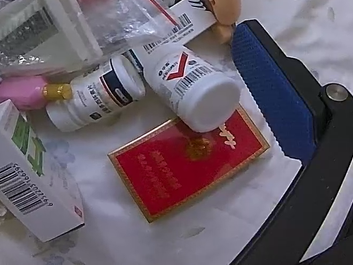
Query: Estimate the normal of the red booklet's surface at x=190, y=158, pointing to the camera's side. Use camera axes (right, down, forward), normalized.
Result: (0.05, -0.02, -1.00)
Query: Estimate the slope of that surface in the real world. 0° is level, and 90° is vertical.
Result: 4°
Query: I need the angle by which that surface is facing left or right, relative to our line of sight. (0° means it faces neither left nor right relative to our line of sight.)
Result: right by 5°
